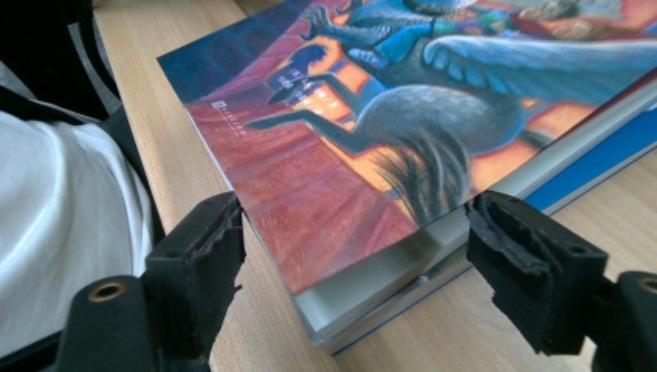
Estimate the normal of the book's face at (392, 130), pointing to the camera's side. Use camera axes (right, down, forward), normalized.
x=-0.13, y=-0.54, z=-0.83
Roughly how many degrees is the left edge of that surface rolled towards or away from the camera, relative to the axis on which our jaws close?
8° away
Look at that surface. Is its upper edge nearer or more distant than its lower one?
more distant
